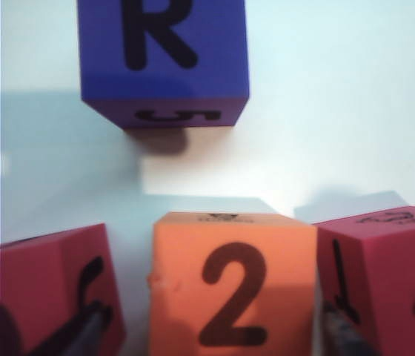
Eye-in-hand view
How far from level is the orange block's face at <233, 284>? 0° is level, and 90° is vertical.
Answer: 0 degrees
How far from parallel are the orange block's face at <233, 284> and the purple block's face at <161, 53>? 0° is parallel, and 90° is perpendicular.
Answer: 1 degree
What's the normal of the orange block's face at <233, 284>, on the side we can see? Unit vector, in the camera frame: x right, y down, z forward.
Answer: (0.02, -0.02, -1.00)
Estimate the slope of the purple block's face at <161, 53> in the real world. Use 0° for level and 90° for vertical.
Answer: 1 degree
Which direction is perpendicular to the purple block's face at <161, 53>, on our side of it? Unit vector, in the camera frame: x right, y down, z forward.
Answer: (0.02, 0.00, -1.00)
